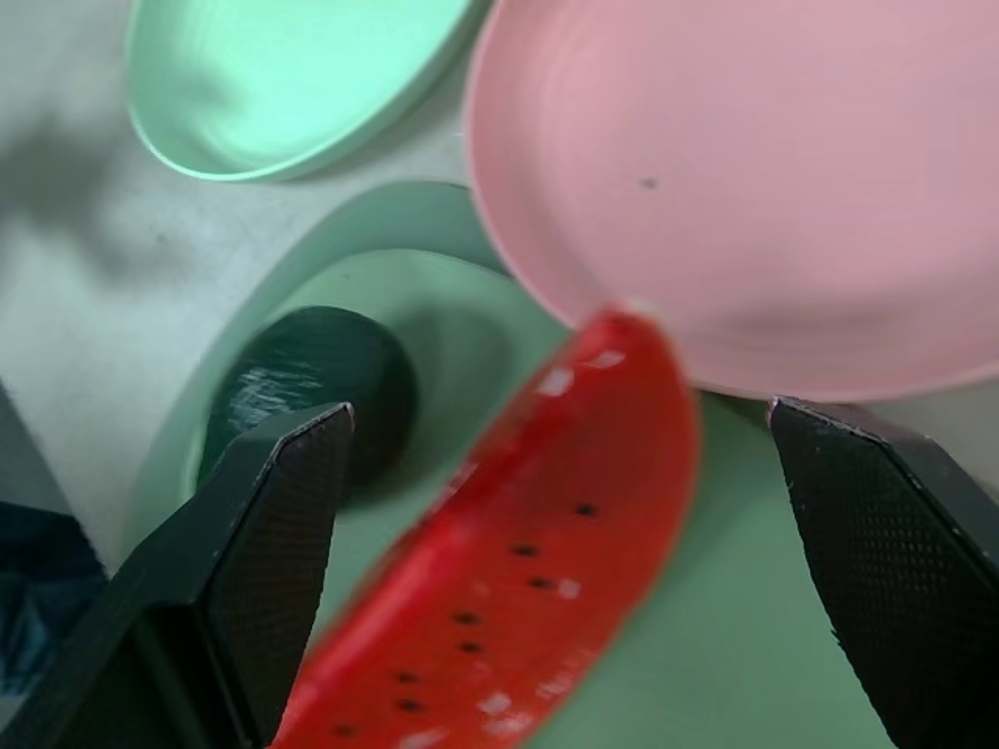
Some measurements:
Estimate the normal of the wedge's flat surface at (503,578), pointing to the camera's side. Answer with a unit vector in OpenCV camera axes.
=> [0.38, 0.41, -0.83]
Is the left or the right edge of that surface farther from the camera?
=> Right
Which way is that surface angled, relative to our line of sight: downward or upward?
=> Down
